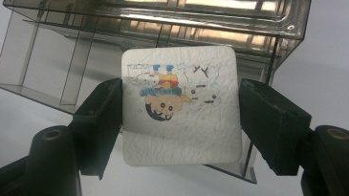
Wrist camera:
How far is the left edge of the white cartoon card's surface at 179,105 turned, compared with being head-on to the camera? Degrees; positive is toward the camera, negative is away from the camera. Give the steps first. Normal (right, down, forward): [0.04, 0.02, -1.00]
Result: 4
